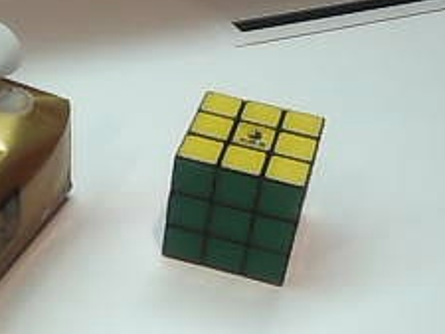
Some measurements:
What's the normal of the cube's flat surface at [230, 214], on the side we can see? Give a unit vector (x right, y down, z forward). [-0.22, 0.56, -0.80]
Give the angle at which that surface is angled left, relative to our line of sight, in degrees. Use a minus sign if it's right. 16
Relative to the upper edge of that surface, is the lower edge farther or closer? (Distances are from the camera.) farther
